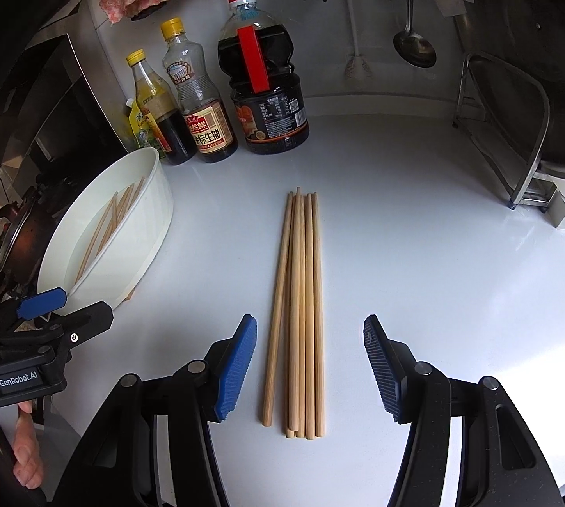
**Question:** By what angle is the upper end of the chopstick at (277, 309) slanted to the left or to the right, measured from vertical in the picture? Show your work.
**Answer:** Ends: upper (292, 192); lower (266, 426)
Result: to the right by 6°

